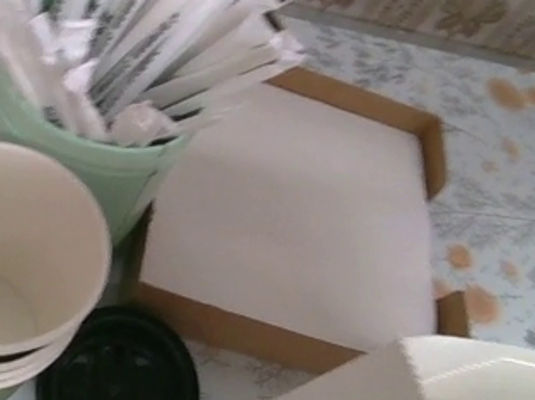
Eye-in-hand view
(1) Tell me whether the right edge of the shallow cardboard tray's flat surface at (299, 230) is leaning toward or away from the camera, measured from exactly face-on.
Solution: Away
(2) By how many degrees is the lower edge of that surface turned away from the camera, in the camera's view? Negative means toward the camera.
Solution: -32
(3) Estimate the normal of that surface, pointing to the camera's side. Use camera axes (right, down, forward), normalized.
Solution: (0.41, -0.51, -0.75)
